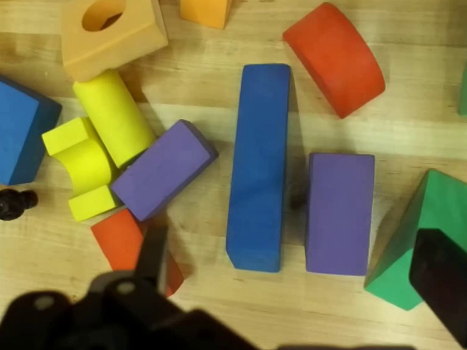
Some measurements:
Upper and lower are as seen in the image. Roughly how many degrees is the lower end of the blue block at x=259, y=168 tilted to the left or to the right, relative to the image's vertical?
Left by 5 degrees.

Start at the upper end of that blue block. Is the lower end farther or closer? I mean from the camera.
Closer.

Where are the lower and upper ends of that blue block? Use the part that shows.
x=250, y=270 and x=268, y=63

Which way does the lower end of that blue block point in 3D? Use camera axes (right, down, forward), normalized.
[-0.10, 0.93, -0.35]

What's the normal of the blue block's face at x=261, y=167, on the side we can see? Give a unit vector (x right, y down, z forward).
[-0.11, -0.37, -0.92]

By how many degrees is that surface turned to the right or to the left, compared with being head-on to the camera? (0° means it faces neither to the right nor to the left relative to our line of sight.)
Left by 3 degrees.

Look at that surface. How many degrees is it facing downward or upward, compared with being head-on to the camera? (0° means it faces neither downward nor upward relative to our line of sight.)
Up by 22 degrees.

